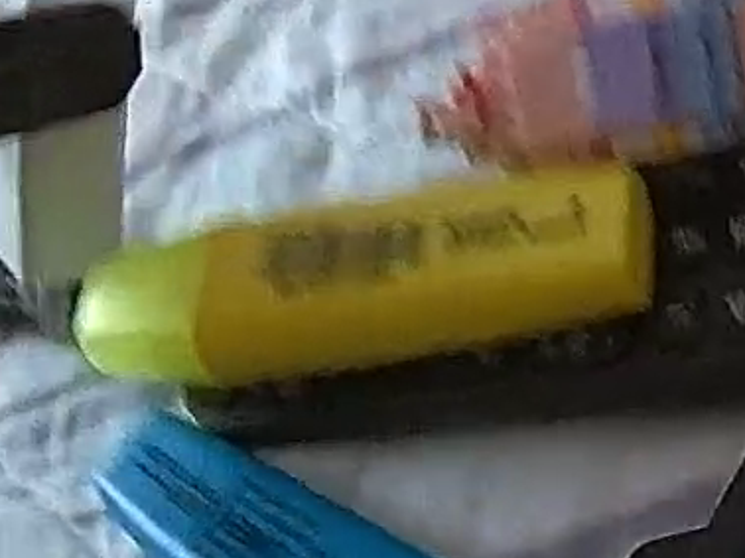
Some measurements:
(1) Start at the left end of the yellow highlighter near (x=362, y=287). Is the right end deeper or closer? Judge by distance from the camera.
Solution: Closer.
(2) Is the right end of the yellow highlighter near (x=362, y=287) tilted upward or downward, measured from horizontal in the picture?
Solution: Upward.
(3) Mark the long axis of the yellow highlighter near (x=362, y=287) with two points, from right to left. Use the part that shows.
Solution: (x=654, y=234) and (x=76, y=338)
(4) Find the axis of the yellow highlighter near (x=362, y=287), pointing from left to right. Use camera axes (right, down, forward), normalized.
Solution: (0.86, -0.16, -0.49)
